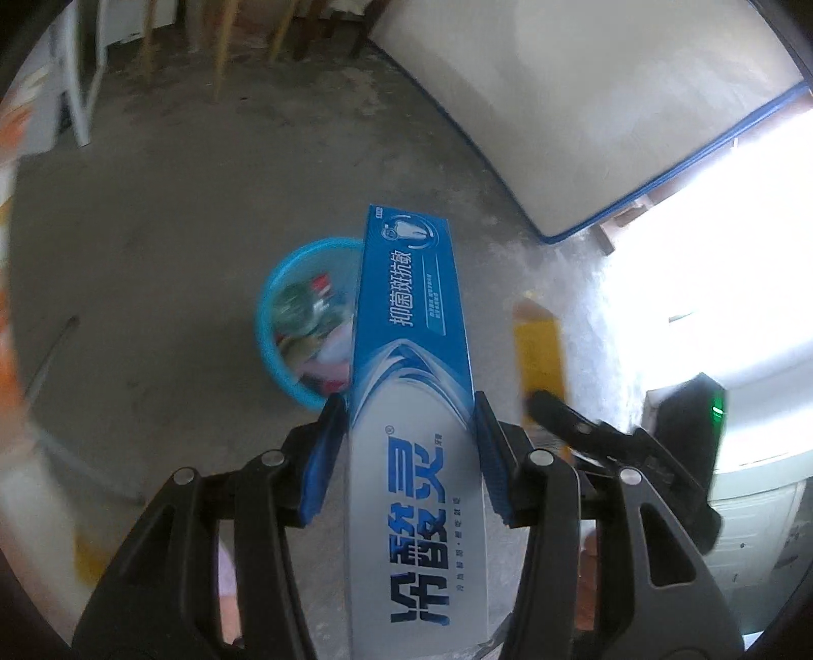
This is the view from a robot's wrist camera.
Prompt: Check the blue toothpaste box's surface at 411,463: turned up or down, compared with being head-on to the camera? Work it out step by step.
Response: Normal (right, down, forward): [0.27, -0.55, -0.79]
Result: up

